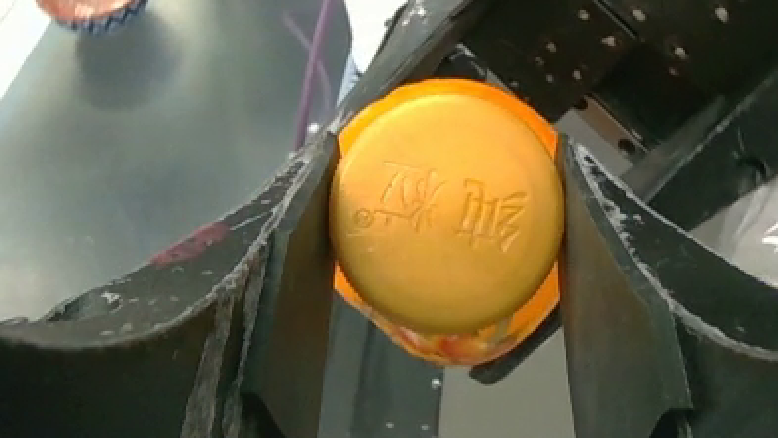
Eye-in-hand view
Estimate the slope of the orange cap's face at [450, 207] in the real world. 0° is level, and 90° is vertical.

34 deg

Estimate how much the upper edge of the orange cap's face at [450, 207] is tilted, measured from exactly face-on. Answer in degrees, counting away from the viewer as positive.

-2

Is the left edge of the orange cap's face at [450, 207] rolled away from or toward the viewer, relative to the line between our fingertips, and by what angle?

1 deg away

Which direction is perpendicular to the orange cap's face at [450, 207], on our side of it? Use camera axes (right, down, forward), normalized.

x=-0.10, y=0.05, z=-0.99

